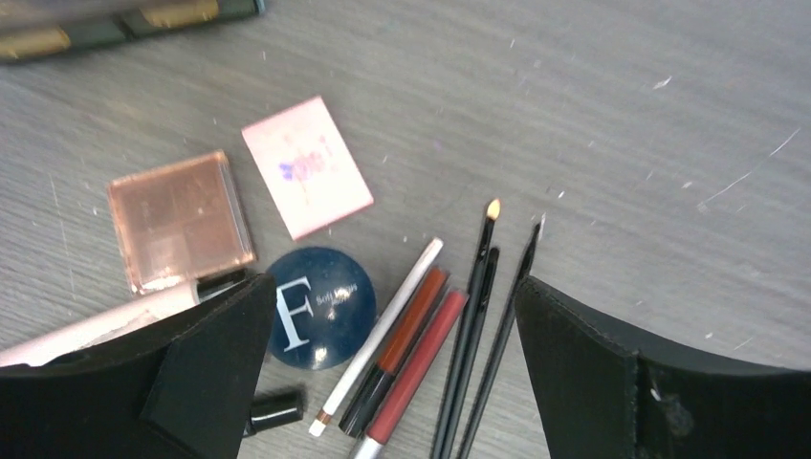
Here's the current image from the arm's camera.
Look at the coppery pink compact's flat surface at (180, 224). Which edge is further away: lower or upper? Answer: Upper
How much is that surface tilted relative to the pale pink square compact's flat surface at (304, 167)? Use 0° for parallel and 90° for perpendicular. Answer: 1 degree
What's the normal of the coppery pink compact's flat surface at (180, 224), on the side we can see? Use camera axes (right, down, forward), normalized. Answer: x=0.11, y=-0.17, z=-0.98
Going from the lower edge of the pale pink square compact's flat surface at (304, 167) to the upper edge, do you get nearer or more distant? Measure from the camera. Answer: More distant
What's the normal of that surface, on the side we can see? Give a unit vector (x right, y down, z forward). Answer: x=0.10, y=-0.17, z=-0.98
